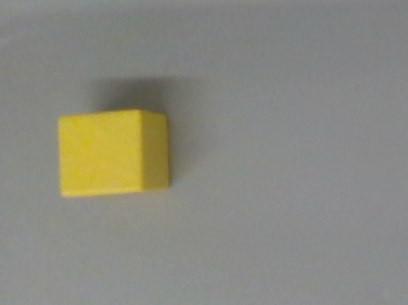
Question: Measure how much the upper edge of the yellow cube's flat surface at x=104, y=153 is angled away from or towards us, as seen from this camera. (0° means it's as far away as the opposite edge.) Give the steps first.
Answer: Normal (right, down, forward): [-0.26, -0.09, -0.96]
Result: away by 6 degrees

